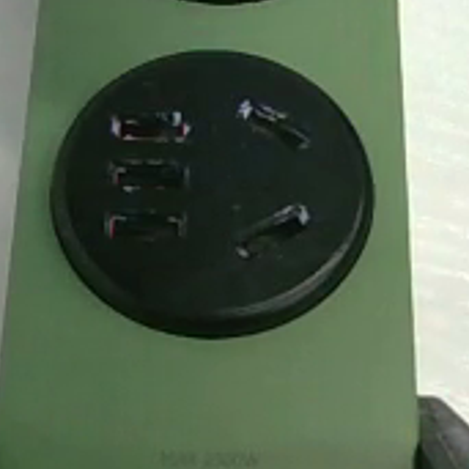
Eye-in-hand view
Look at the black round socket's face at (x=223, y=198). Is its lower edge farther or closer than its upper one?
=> closer
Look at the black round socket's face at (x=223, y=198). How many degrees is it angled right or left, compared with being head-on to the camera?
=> 1° right
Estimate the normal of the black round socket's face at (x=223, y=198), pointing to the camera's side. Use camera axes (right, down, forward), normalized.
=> x=0.03, y=-0.44, z=-0.90
